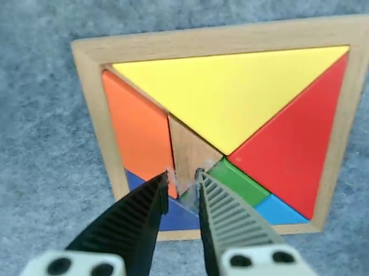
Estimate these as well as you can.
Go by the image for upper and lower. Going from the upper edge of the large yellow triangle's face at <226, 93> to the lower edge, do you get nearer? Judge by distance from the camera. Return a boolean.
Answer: false
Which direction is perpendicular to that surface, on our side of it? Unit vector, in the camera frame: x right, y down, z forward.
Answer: [-0.02, 0.51, -0.86]
